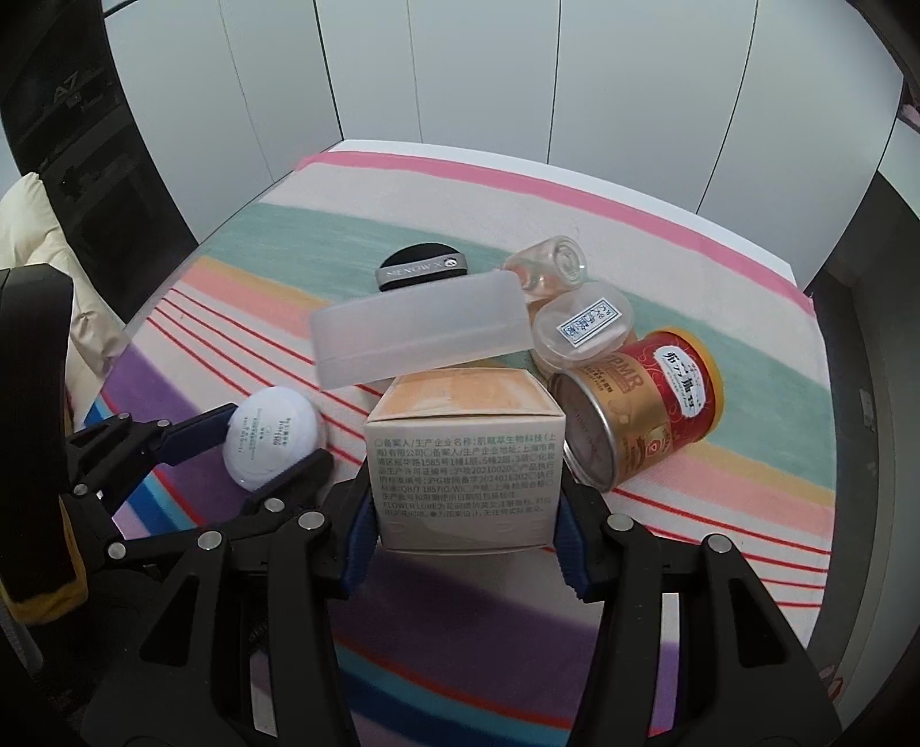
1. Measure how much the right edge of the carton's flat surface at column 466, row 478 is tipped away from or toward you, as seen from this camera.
2° away from me.
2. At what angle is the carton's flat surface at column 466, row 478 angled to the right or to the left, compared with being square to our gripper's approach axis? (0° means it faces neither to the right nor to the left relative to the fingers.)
1° to the right.
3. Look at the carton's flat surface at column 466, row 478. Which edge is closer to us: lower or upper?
The upper edge.
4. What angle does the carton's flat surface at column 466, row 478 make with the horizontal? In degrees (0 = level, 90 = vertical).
39°.
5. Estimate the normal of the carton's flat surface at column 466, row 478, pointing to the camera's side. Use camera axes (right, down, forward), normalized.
(0.02, 0.15, -0.99)
